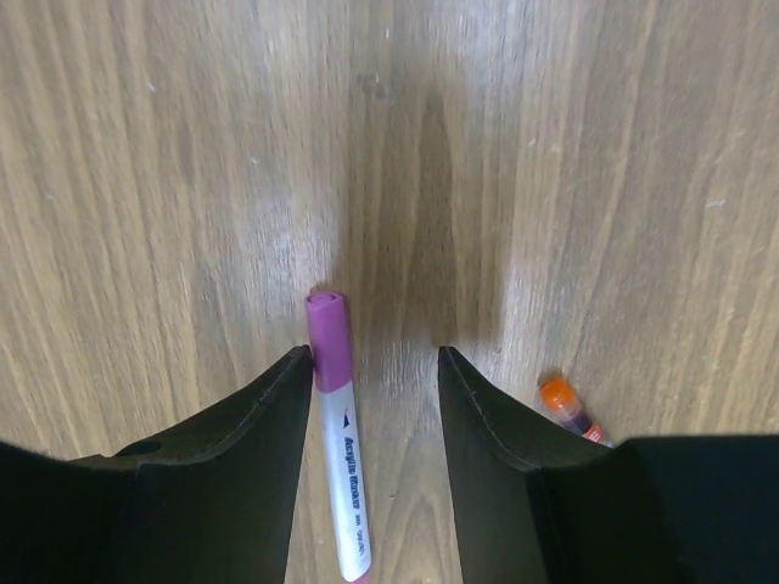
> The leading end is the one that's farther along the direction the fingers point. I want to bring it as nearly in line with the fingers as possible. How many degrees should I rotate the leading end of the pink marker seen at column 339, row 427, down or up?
Turn it down by 60 deg.
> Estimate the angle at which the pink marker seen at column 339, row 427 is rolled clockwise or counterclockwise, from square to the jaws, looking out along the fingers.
Counterclockwise by 3 deg.
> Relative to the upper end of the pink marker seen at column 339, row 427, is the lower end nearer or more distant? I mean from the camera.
More distant.
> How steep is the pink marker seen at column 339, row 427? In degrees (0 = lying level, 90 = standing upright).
2 deg.
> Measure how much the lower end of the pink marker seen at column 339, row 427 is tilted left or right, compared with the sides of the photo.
Right by 6 deg.
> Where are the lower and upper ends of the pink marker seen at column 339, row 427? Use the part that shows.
column 357, row 583 and column 324, row 291
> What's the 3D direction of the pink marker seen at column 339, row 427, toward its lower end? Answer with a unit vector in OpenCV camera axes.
x=0.06, y=0.94, z=0.33
